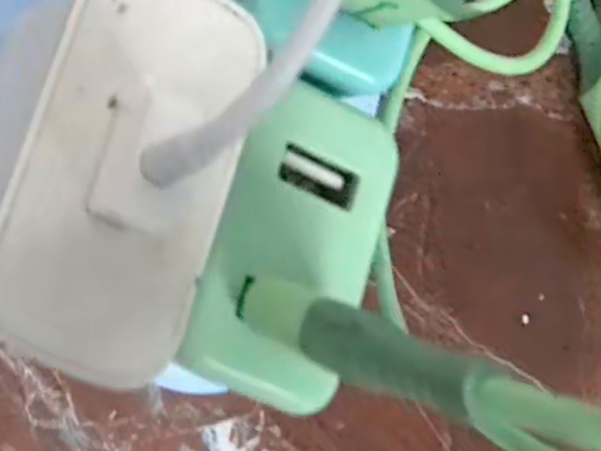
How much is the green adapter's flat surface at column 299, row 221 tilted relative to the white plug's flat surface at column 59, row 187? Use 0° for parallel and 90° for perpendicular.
6 deg.
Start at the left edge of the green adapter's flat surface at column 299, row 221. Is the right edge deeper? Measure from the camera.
Yes.
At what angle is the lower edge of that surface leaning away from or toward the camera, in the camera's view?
5 deg away.
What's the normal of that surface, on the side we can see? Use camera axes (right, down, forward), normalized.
x=0.52, y=0.07, z=-0.85
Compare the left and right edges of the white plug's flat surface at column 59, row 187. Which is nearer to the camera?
Left.
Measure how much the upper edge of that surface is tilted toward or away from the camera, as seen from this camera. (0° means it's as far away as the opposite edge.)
4 deg toward.
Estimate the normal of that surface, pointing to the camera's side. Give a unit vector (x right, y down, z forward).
x=0.42, y=0.09, z=-0.90
